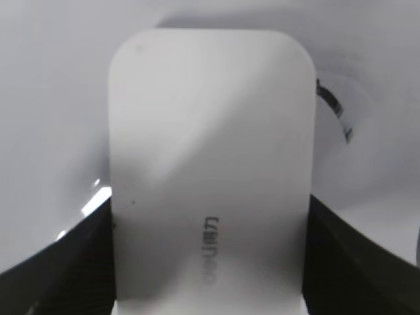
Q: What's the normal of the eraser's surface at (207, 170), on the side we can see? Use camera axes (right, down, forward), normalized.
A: [0.01, 0.16, -0.99]
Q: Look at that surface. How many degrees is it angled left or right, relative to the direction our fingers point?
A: 1° left.
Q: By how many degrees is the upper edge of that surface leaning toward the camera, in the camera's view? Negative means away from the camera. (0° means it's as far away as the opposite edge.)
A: 11
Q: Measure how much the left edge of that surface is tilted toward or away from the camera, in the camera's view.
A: 0°.
